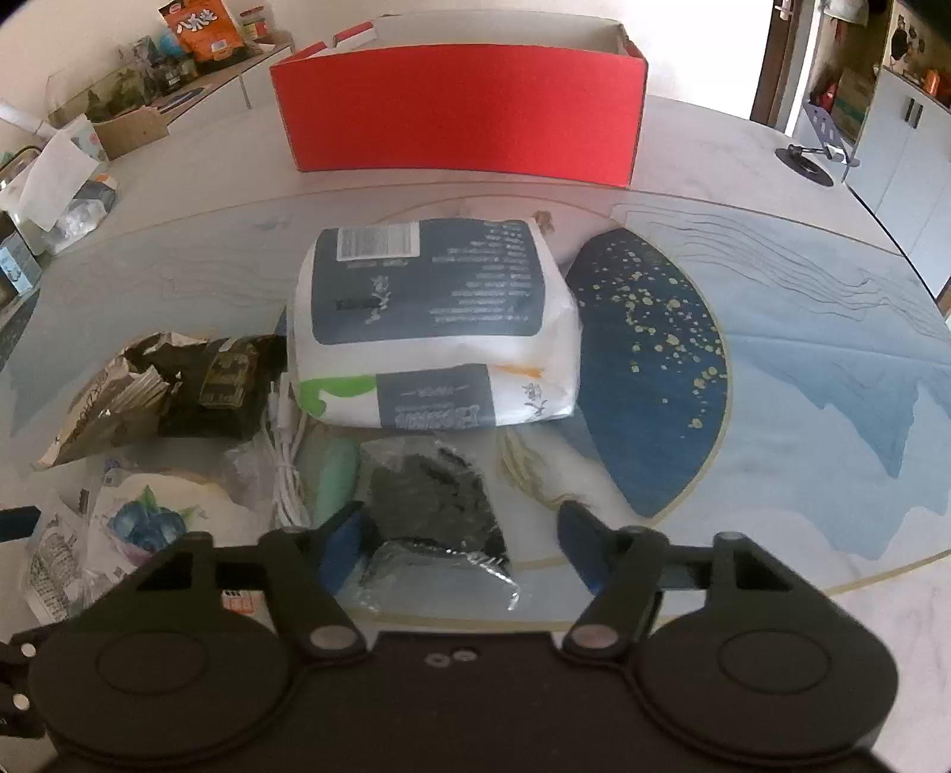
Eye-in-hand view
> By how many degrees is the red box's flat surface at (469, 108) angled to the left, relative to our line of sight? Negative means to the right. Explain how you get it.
Normal (right, down, forward): x=-0.21, y=0.84, z=-0.49
Result: 13
